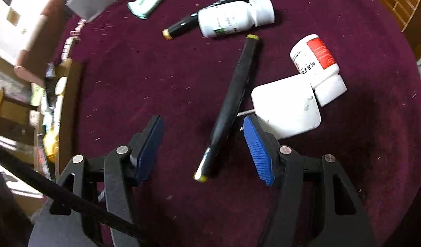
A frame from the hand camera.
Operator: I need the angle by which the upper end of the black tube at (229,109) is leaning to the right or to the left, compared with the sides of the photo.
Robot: Right by 20°
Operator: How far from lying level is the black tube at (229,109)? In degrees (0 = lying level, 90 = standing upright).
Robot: 0°
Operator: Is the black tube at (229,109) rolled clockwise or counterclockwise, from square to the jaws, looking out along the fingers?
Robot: CW
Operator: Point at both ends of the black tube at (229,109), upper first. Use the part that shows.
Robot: (253,34) and (200,181)
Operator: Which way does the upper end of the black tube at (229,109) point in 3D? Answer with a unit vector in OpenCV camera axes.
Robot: x=0.36, y=-0.93, z=0.01
